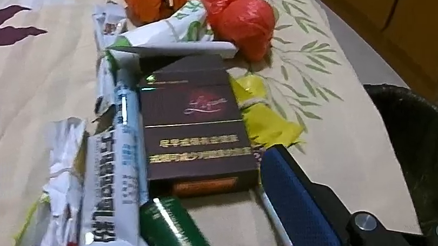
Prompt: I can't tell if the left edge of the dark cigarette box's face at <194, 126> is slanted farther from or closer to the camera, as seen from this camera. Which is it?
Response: Closer.

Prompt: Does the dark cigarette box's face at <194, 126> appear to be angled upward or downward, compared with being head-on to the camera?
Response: Up.

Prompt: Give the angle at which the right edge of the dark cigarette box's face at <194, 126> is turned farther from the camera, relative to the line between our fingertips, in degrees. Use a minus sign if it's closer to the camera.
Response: -3

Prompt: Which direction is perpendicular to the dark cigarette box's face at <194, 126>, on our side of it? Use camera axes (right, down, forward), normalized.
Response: x=0.16, y=-0.62, z=-0.77

